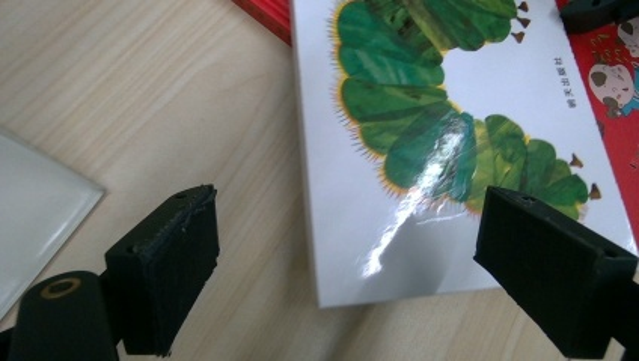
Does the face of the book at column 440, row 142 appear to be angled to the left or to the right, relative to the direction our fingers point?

right

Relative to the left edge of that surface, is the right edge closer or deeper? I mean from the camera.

deeper

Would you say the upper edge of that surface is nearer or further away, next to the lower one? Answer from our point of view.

further away

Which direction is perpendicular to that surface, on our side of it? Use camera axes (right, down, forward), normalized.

x=0.14, y=-0.22, z=-0.97

